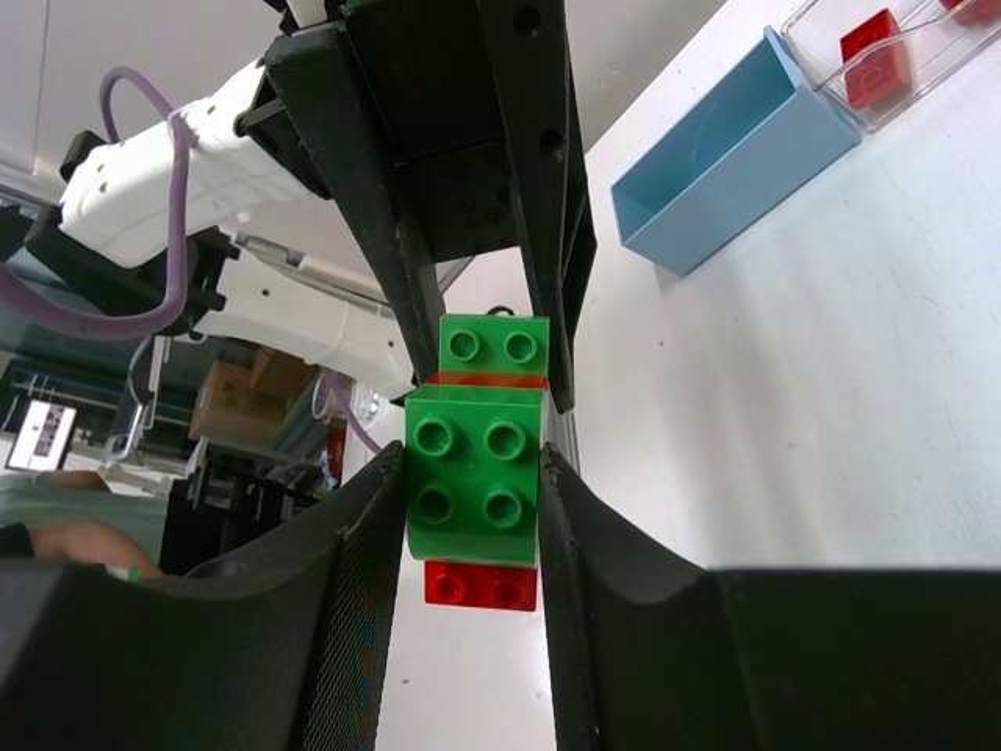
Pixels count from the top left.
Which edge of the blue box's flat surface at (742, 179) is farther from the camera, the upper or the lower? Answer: Lower
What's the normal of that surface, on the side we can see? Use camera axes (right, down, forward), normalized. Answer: x=0.06, y=0.83, z=-0.56
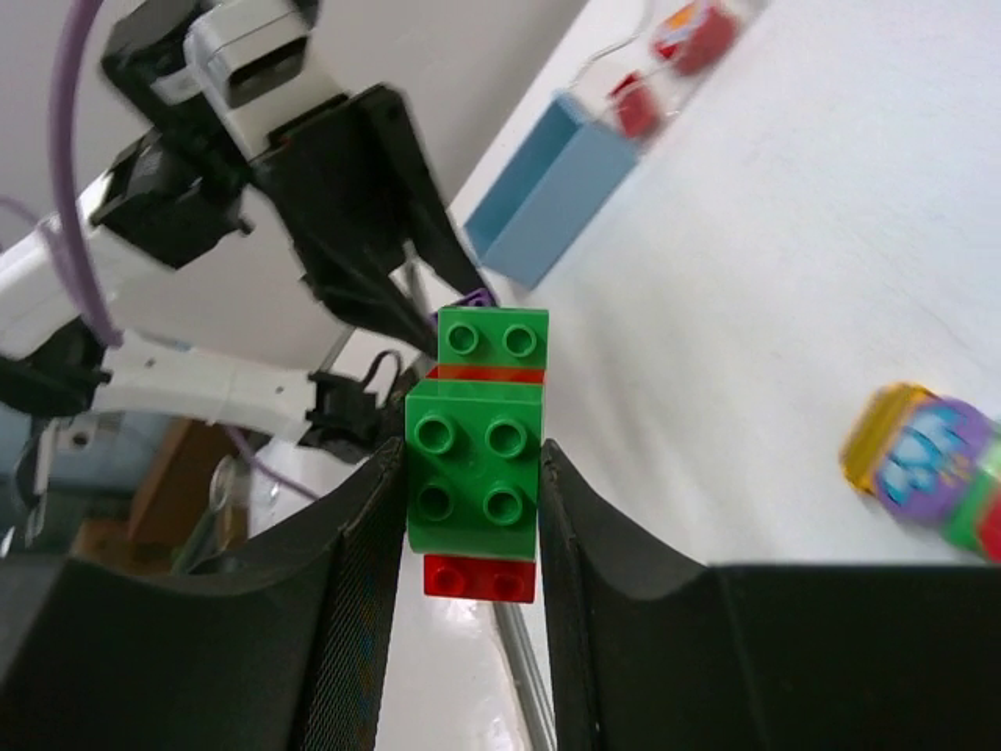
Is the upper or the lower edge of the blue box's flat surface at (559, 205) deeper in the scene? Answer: Lower
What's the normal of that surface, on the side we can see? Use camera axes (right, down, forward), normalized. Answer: x=0.30, y=0.69, z=-0.66
